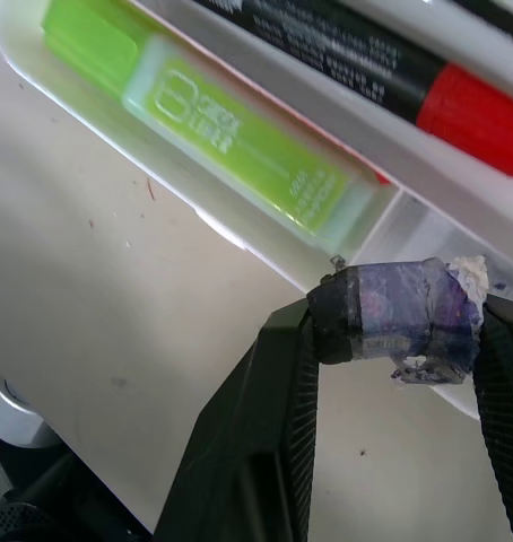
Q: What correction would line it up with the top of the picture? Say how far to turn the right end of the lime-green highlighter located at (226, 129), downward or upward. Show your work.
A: Ends: right (357, 226); left (52, 0)
Result: turn it 37 degrees upward
